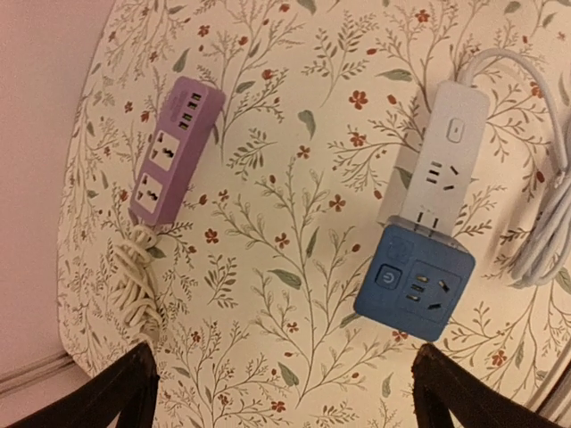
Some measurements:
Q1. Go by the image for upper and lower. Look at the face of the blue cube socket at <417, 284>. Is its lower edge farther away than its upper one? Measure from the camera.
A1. yes

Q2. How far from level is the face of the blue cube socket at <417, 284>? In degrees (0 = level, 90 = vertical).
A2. 0°

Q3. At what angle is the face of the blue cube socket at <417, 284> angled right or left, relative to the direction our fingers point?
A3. left by 22°

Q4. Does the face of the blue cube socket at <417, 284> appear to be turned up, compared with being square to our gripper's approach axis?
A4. yes

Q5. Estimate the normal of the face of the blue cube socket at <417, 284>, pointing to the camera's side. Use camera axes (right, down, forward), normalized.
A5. (-0.36, 0.08, -0.93)

